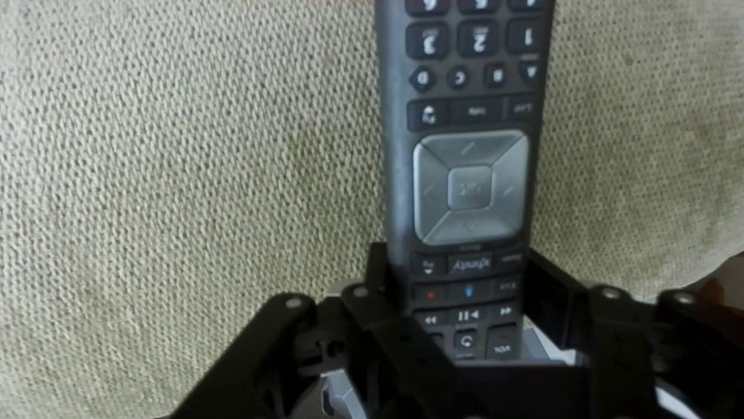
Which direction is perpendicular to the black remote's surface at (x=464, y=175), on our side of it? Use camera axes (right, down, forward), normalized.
x=0.11, y=0.32, z=-0.94
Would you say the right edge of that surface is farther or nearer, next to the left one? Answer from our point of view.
Farther.
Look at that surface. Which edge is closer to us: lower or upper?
Upper.
